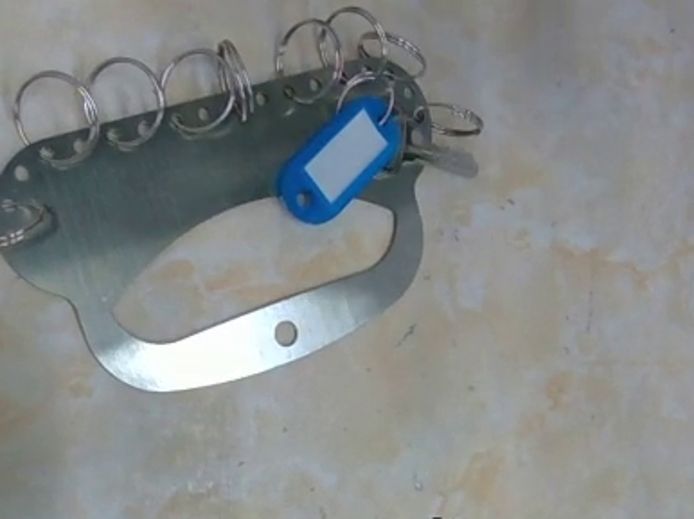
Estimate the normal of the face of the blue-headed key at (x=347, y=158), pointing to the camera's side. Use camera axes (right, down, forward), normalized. x=0.55, y=-0.12, z=-0.83
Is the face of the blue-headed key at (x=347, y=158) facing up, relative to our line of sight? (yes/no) yes
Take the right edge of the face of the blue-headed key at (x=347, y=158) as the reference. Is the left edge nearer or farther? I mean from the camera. nearer
